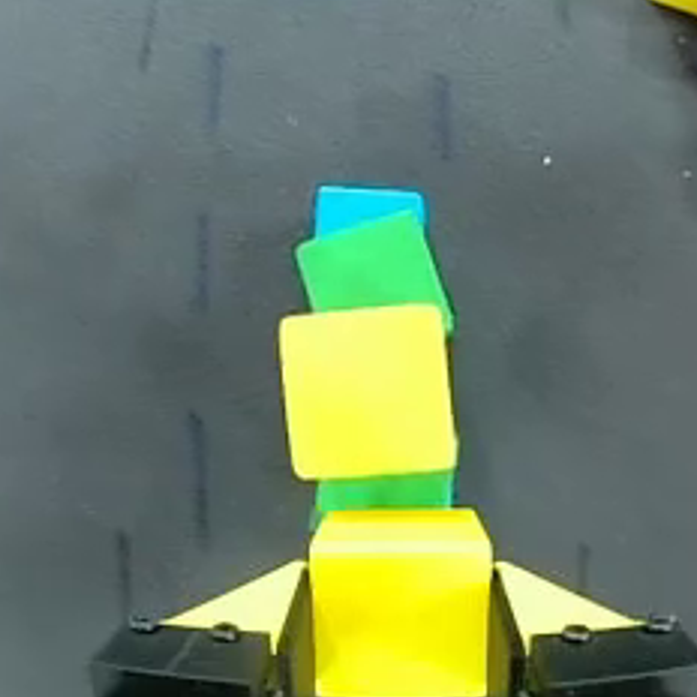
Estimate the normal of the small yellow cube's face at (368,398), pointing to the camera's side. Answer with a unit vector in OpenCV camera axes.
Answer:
[-0.14, -0.06, -0.99]
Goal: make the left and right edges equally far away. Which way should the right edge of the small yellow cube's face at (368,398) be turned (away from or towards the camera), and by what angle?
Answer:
turn it away from the camera by 6 degrees
